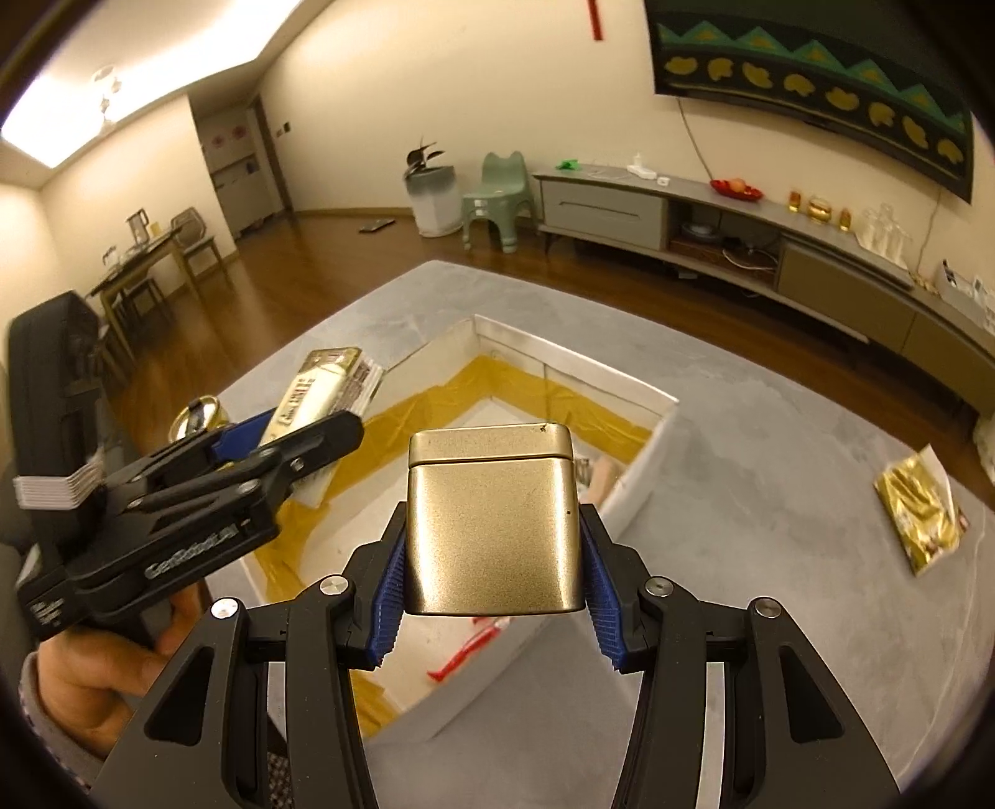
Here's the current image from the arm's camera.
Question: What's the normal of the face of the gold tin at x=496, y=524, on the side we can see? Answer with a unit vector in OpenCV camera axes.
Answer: [-0.10, -0.41, -0.90]

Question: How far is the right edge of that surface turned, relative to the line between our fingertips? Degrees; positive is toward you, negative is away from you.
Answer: 7

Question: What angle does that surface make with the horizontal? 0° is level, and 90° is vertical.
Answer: 22 deg

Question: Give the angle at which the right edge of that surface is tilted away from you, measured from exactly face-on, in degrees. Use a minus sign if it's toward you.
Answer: -6

